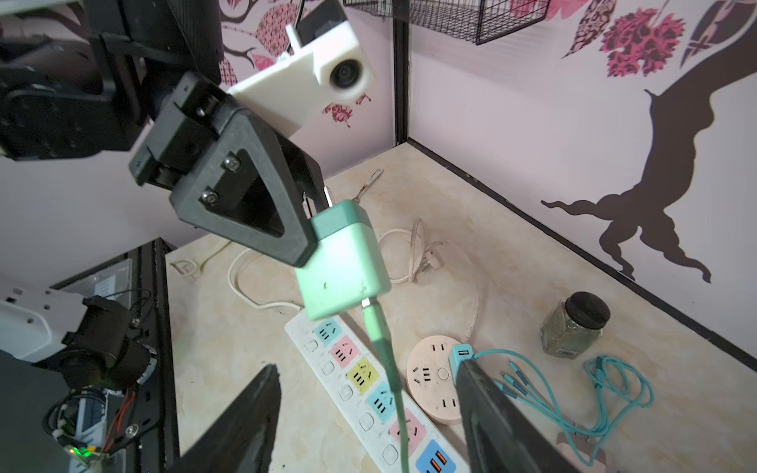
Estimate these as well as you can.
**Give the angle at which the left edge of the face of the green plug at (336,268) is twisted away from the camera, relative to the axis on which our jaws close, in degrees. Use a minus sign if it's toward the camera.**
20

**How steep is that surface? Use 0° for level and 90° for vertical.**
36°

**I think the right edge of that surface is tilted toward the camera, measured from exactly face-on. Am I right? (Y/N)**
Y

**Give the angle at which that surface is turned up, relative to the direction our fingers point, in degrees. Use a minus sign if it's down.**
37

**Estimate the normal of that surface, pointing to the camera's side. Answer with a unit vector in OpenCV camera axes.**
x=-0.30, y=-0.13, z=-0.95

